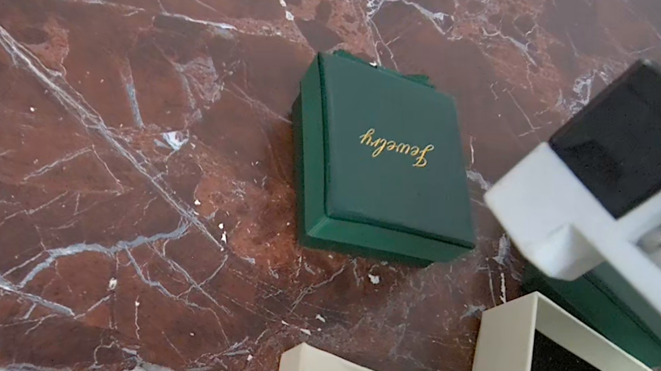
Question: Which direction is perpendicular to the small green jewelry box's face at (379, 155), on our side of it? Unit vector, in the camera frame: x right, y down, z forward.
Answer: x=0.53, y=-0.50, z=-0.69

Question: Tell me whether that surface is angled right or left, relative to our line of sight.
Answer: right

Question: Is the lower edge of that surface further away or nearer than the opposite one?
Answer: nearer

